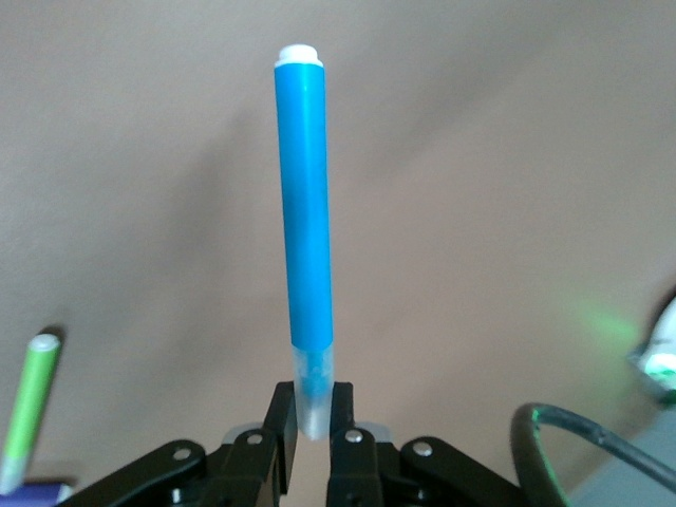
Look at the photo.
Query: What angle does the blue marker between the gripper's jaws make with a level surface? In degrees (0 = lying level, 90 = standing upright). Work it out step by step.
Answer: Ends: upper <300, 44>; lower <315, 439>
Axis, lower to upper (right, down, forward): [-0.02, -0.96, -0.29]
Up: [0.31, 0.39, -0.87]
Result: 7 degrees.
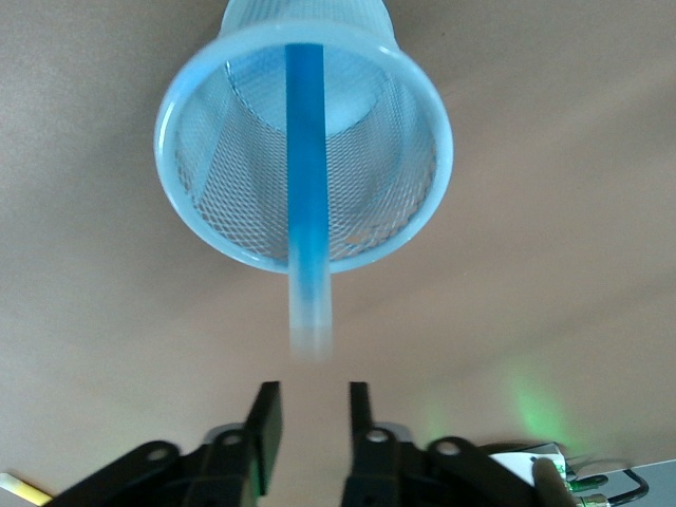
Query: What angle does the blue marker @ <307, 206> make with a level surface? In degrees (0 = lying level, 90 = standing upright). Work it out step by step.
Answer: Ends: upper <303, 43>; lower <310, 356>
Axis, lower to upper (right, down, forward): [-0.04, -0.98, 0.19]
Up: [0.03, 0.70, -0.71]
Result: 56 degrees.
